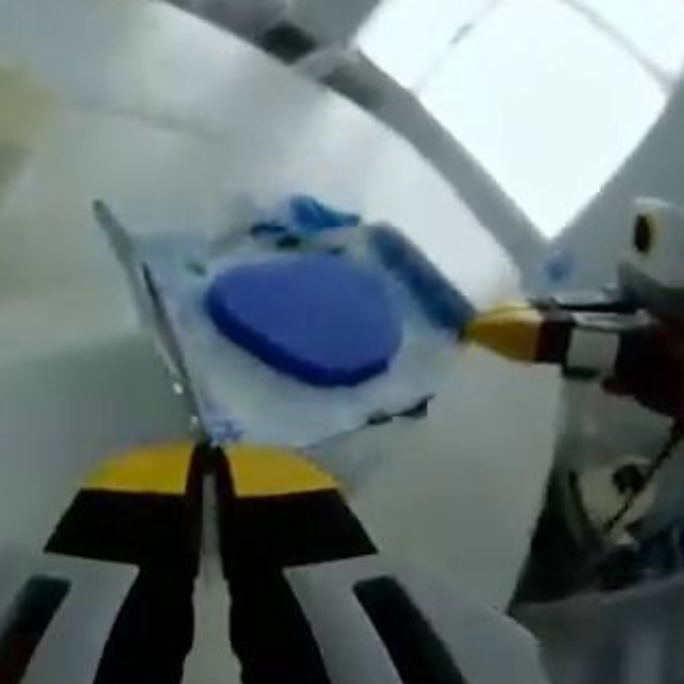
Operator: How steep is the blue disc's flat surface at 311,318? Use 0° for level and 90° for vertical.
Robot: 12 degrees
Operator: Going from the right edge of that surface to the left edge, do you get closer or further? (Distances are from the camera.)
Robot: closer
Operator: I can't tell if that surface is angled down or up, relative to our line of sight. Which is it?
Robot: up
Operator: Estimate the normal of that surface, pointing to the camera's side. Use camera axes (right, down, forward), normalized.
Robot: x=0.53, y=-0.62, z=-0.57
